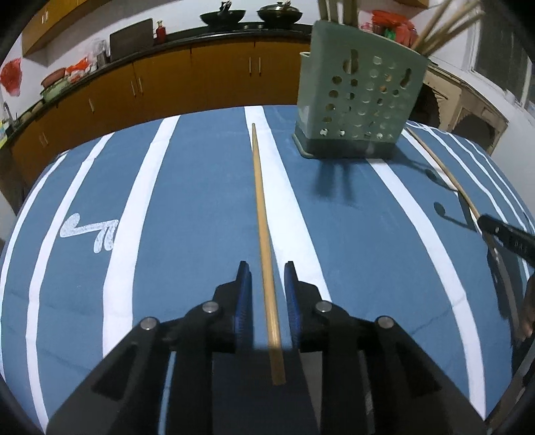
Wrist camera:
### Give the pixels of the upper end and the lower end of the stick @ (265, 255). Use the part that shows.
(253, 123) and (279, 385)

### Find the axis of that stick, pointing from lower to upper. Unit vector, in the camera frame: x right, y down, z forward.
(-0.09, -0.78, 0.62)

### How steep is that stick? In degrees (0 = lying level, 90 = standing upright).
0°.

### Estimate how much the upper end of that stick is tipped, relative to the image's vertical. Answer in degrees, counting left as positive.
6

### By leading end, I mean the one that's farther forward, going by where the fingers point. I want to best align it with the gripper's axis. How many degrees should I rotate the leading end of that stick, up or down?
Turn it down by 37°.

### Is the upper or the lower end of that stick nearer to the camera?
The lower end.

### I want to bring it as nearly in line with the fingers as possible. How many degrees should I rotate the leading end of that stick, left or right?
Turn it right by 6°.

